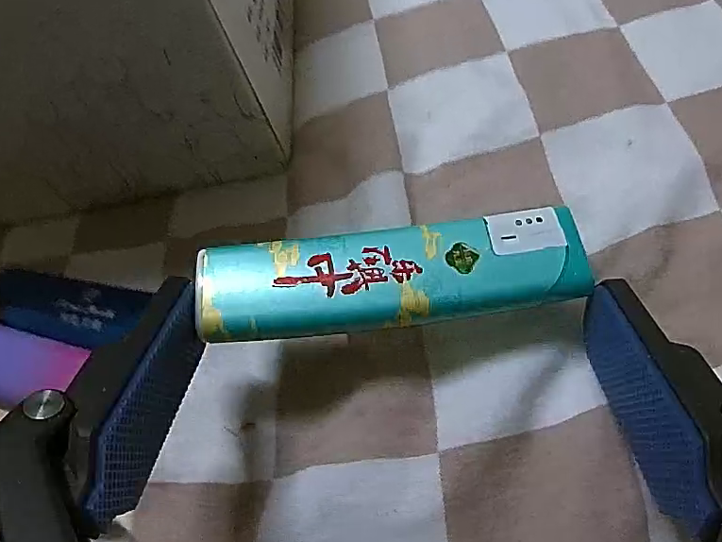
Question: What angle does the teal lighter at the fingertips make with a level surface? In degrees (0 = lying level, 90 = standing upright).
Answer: 11°

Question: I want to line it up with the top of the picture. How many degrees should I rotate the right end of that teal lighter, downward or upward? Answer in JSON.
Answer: {"turn": "down", "degrees": 8}

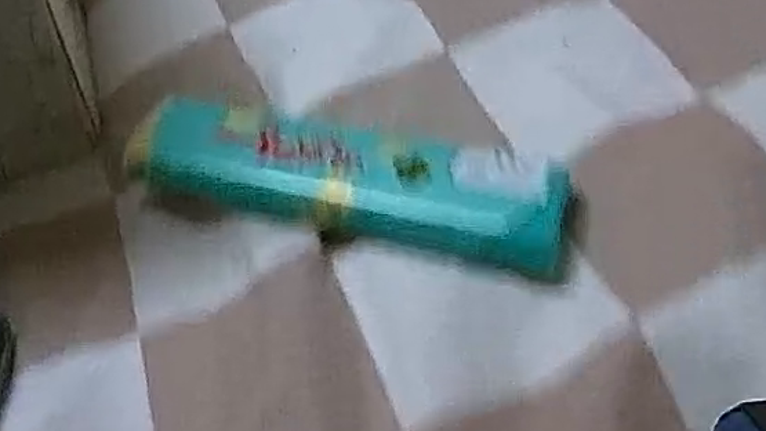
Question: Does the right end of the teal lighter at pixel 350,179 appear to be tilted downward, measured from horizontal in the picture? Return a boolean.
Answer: True

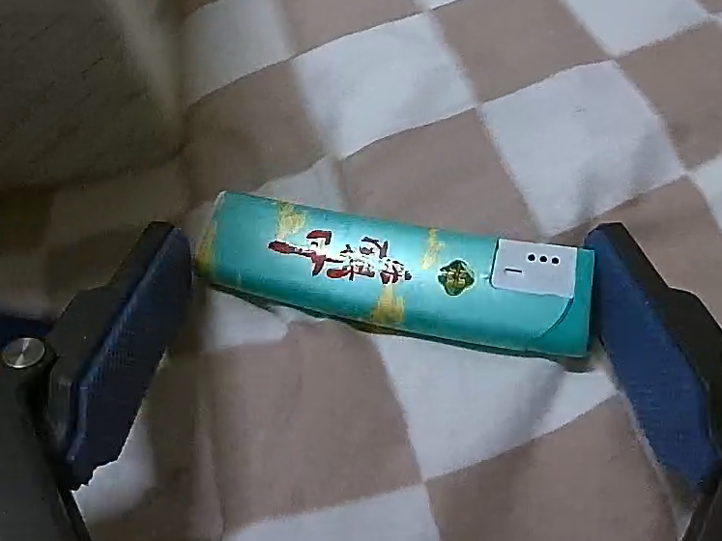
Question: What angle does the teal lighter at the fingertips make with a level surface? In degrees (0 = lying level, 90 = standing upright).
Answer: 2°

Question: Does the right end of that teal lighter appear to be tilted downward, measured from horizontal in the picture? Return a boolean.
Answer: True

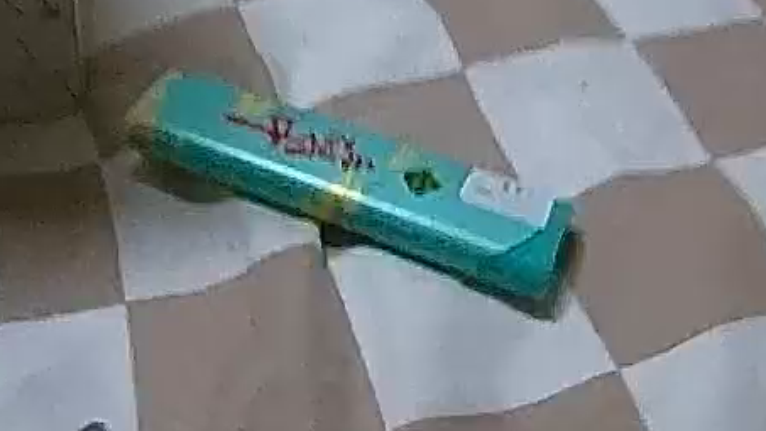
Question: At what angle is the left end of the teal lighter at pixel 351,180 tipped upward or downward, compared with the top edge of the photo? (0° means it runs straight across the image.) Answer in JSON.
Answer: {"direction": "up", "degrees": 21}

